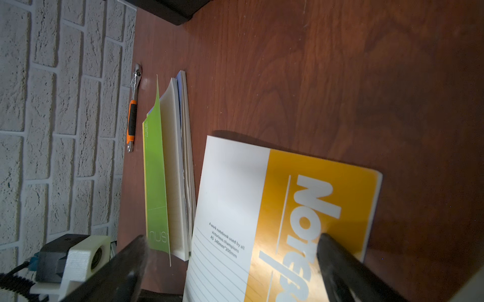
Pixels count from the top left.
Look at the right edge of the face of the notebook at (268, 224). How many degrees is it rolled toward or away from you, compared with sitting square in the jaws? 45 degrees toward me.
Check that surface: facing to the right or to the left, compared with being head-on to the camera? To the left.
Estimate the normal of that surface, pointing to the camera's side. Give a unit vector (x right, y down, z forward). [-0.68, -0.06, -0.73]
